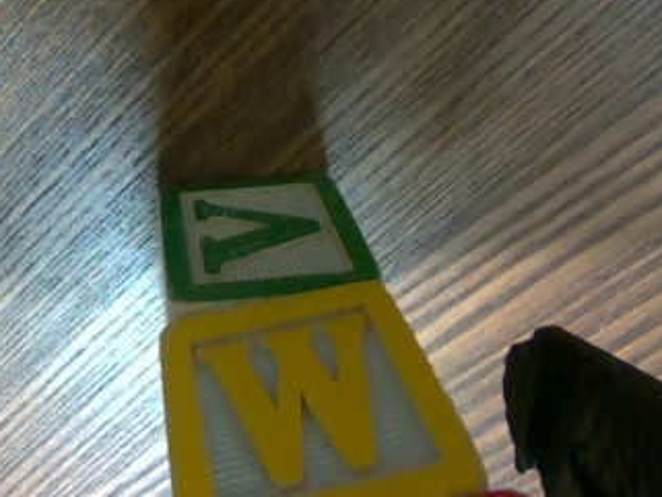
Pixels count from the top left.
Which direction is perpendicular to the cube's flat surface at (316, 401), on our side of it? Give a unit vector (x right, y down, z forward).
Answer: (0.10, -0.76, -0.64)
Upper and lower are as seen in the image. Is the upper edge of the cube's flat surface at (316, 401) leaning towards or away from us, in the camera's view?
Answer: Away
